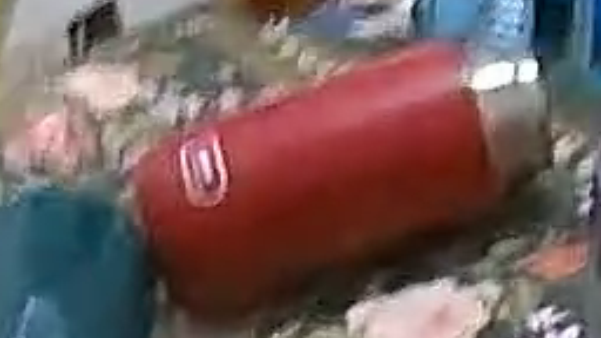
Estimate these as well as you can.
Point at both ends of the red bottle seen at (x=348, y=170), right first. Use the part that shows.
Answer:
(x=547, y=90) and (x=153, y=260)
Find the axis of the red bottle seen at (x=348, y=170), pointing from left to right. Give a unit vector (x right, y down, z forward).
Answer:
(0.92, -0.38, 0.01)
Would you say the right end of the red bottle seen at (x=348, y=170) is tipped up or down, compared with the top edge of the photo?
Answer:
Up.
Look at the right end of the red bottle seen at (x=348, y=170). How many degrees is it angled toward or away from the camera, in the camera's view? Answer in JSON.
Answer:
{"direction": "away", "degrees": 2}
